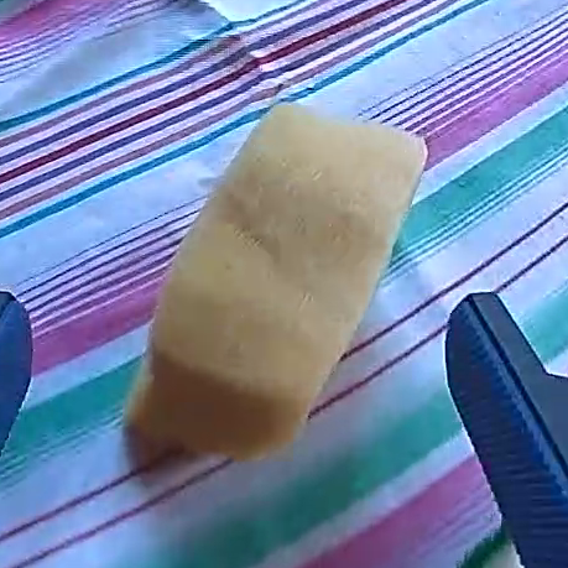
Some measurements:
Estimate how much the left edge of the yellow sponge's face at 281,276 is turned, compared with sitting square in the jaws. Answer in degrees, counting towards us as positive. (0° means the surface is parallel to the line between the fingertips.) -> 4
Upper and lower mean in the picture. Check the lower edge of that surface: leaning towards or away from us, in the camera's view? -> Towards.
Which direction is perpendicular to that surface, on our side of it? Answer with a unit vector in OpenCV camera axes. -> x=0.15, y=-0.32, z=-0.93
